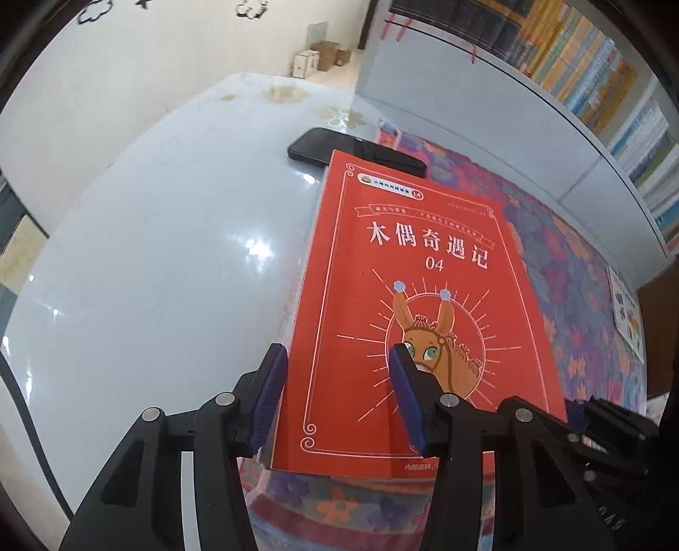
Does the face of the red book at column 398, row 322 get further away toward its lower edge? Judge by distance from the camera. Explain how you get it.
Normal (right, down, forward): (0.18, -0.50, -0.85)
Result: no
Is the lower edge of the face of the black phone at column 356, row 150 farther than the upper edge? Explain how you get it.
Normal (right, down, forward): (0.10, -0.49, -0.87)
Result: no
